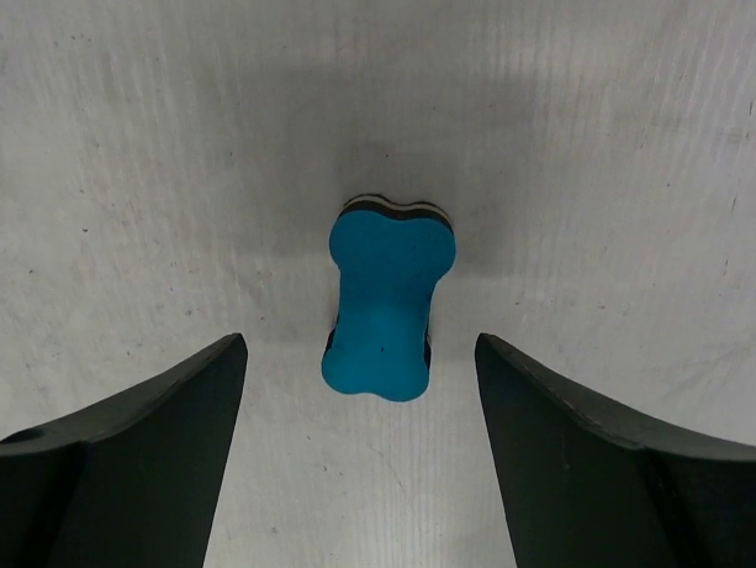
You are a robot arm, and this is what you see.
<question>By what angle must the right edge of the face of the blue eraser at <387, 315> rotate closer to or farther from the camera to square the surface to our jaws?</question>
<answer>Turn it 5° farther from the camera</answer>
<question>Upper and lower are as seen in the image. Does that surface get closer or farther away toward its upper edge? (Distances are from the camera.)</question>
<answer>Closer</answer>
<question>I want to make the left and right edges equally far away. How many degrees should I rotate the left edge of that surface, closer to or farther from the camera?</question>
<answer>Turn it 3° closer to the camera</answer>
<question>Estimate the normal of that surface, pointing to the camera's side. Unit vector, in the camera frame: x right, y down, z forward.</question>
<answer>[-0.06, 0.43, -0.90]</answer>
